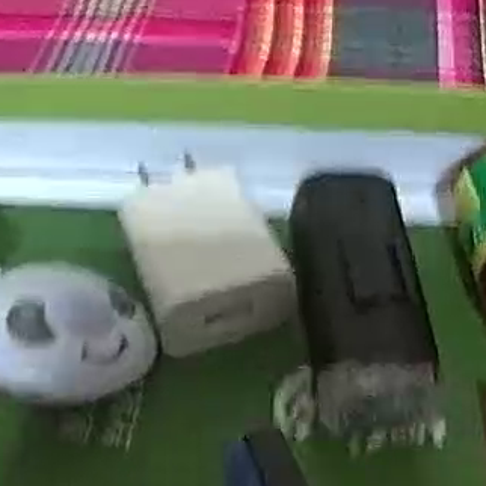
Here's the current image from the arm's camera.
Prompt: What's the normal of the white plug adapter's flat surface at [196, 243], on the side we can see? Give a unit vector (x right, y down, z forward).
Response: [-0.05, -0.68, -0.73]

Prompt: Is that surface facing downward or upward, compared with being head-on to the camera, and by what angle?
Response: 43° upward

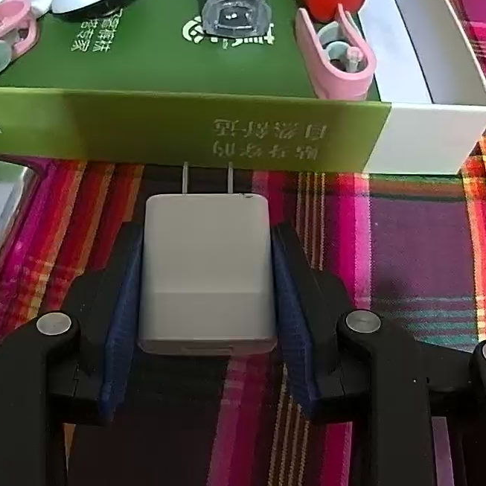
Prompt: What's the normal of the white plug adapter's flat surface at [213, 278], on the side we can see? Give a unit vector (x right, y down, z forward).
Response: [0.08, -0.34, -0.94]

